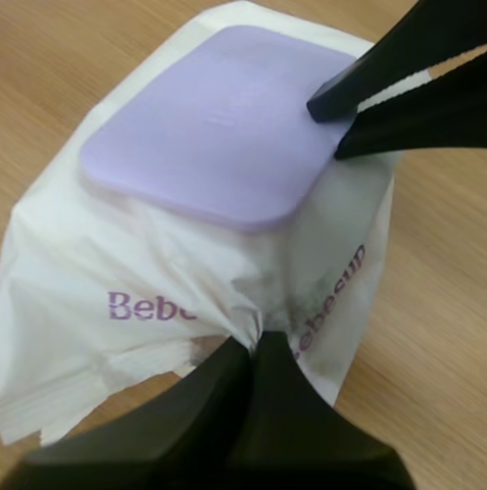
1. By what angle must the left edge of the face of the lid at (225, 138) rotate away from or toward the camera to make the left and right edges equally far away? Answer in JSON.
{"turn": "none", "degrees": 0}
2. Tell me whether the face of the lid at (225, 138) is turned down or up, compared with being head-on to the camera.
up
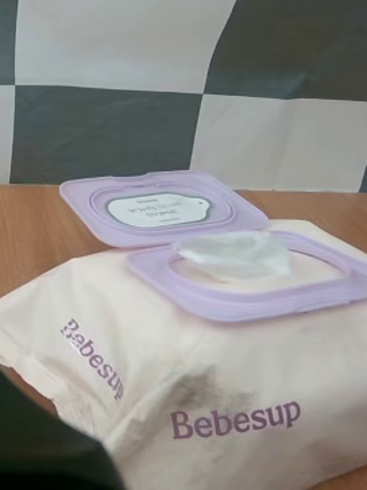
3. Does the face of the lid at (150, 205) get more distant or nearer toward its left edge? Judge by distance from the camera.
nearer
